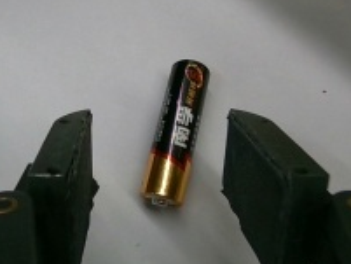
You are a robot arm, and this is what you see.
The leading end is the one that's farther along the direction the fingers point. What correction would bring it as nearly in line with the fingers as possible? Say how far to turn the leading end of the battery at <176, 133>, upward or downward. Turn it 52 deg down.
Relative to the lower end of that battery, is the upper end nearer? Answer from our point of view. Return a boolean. False
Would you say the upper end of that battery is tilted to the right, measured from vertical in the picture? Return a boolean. True
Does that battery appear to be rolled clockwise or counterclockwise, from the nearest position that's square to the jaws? CW.
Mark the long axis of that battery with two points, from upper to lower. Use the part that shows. <192, 60> and <159, 207>
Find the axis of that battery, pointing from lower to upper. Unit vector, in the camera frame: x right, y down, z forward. (0.21, -0.92, 0.33)
